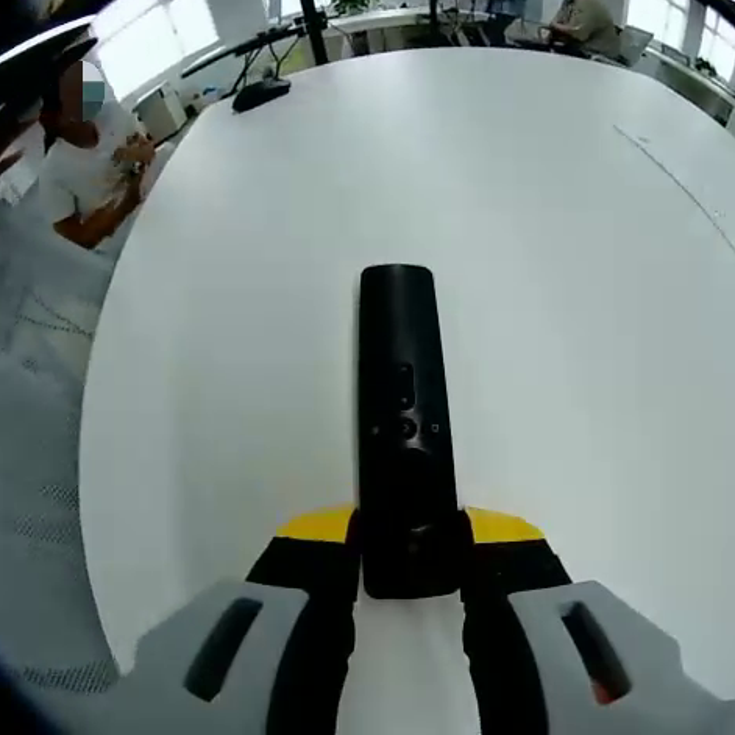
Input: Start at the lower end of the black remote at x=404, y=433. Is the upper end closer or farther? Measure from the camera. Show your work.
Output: Ends: upper x=395, y=266; lower x=414, y=597
Axis, lower to upper (right, down, forward): x=-0.01, y=-0.93, z=0.37
Result: Farther.
